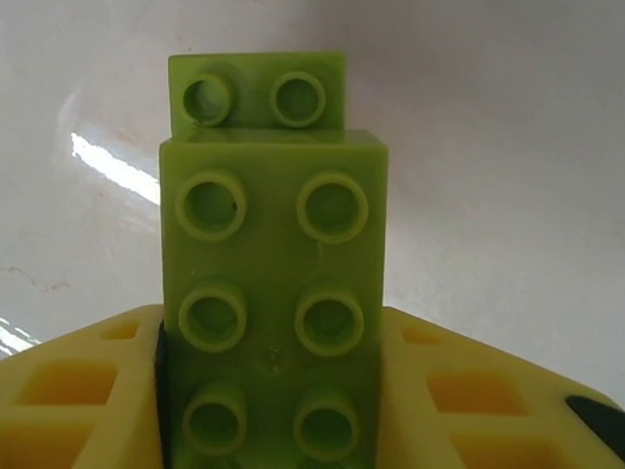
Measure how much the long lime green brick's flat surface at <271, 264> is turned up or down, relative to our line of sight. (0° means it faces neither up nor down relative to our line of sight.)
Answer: 20° down
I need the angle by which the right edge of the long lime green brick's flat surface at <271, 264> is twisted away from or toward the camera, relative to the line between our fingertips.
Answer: 2° toward the camera
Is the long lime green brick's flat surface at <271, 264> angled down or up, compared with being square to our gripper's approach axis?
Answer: up
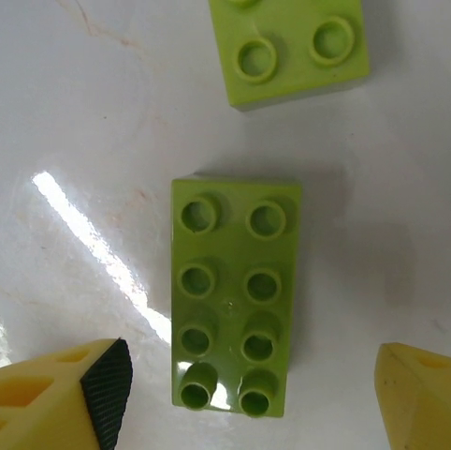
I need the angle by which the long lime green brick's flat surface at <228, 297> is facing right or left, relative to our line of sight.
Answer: 10° left
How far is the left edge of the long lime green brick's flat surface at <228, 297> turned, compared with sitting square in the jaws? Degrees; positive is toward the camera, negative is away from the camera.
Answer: -6
